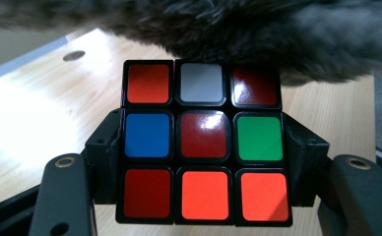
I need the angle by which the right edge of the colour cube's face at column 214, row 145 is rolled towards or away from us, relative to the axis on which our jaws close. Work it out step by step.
Normal (right, down, forward): [0.02, -0.26, -0.97]
Line between the fingertips: [1.00, 0.00, 0.08]
Result: Towards by 3°
